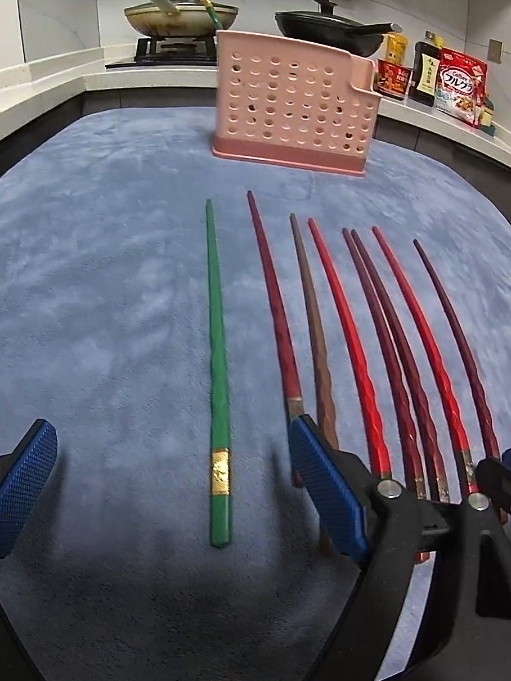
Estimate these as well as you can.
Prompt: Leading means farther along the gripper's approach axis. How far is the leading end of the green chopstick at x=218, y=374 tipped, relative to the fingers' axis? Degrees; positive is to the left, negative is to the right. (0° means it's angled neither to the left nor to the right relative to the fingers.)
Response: -4

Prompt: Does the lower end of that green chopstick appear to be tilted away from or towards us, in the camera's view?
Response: Towards.

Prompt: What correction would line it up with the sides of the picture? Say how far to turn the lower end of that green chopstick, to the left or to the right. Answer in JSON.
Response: {"turn": "left", "degrees": 2}

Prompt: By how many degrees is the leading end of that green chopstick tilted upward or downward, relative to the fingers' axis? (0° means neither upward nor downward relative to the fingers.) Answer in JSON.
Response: {"direction": "up", "degrees": 33}

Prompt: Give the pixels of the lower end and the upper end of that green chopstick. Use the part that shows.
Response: x=220, y=547 and x=208, y=199

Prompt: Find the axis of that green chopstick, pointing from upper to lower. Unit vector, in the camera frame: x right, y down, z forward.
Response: (0.11, 0.78, -0.62)

